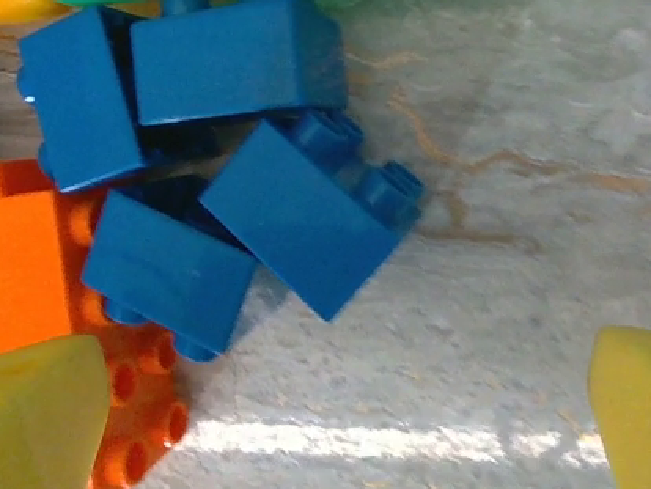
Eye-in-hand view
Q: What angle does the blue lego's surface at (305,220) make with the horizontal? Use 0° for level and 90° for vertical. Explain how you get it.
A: Normal (right, down, forward): x=-0.26, y=0.20, z=-0.95
Up: x=-0.28, y=0.20, z=-0.94
Result: 1°
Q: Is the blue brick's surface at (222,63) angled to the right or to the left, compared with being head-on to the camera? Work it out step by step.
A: Normal (right, down, forward): x=-0.26, y=0.19, z=-0.94
Result: left
